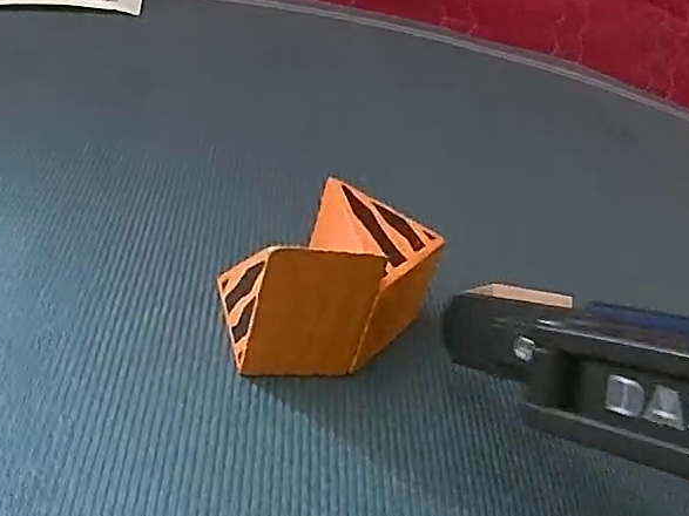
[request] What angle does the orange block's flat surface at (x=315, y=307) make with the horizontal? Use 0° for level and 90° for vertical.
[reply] 89 degrees.
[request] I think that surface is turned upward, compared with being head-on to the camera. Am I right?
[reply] No.
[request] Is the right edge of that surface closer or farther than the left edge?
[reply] Farther.
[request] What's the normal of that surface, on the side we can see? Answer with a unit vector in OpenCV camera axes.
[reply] [0.32, 0.56, -0.76]
